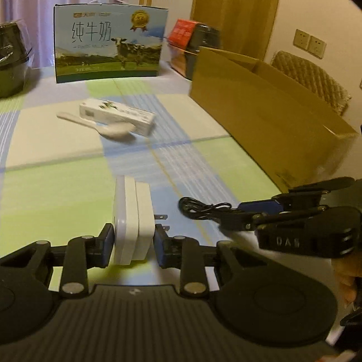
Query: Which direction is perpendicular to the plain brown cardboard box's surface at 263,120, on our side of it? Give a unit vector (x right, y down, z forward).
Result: (-0.86, 0.21, -0.46)
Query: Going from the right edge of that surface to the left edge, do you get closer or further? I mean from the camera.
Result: further
